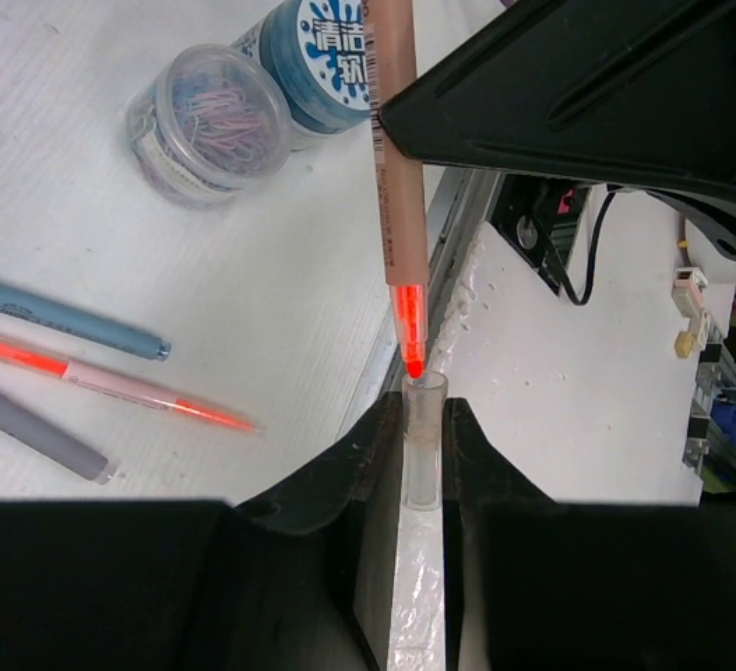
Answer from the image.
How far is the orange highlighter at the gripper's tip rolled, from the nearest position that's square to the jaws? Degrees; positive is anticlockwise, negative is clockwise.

6

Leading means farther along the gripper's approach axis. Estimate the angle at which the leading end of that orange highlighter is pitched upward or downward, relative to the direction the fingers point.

61° up.

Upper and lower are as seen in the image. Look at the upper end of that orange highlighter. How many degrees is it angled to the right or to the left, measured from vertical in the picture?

7° left.

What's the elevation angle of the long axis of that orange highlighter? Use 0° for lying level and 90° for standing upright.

11°.

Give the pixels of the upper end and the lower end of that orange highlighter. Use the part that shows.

374,0 and 419,377

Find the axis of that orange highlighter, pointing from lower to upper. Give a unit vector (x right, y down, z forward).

(-0.14, -0.93, -0.34)

